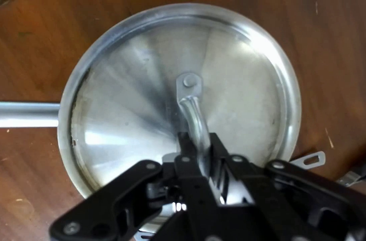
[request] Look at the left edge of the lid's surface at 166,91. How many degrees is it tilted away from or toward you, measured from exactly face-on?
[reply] toward me by 7 deg
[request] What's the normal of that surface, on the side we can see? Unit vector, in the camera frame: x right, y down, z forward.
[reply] x=0.19, y=0.23, z=-0.96
